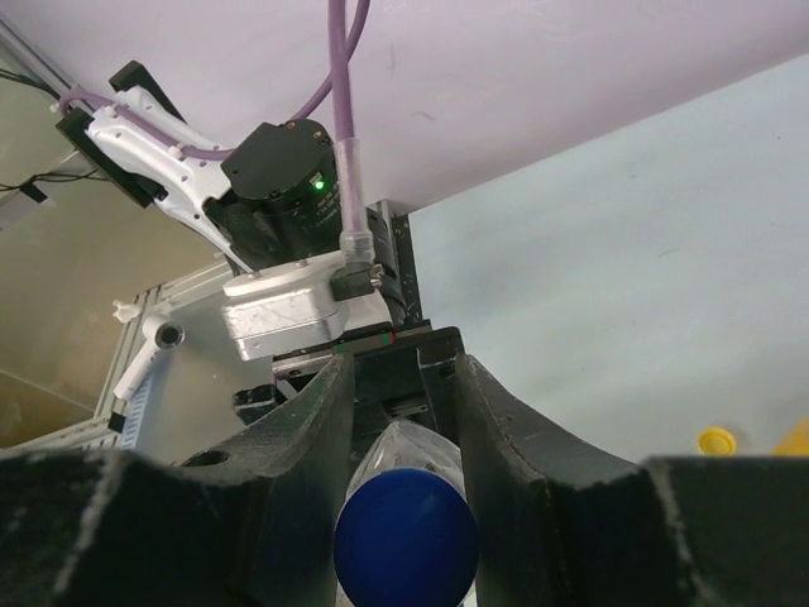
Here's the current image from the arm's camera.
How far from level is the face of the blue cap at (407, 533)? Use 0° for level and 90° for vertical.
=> 24 degrees
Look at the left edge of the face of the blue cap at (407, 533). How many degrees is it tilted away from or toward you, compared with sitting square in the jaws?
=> Away from me by 2 degrees
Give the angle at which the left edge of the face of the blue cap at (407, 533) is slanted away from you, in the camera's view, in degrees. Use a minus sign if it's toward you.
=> 3
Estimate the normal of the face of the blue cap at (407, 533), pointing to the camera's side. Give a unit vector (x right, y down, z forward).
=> [-0.05, -0.45, -0.89]
